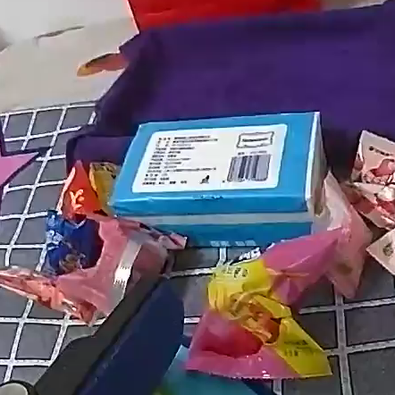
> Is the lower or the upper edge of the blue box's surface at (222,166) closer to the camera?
the lower edge
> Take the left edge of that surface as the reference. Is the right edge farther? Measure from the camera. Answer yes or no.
no
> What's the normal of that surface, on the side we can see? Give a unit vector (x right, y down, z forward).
[-0.32, -0.63, -0.71]
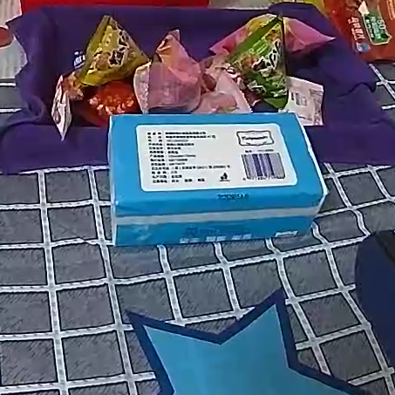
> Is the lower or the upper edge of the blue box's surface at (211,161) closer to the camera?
the lower edge
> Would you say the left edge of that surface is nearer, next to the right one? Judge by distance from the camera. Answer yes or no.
yes
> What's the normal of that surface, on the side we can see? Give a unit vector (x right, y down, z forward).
[0.13, -0.60, -0.79]
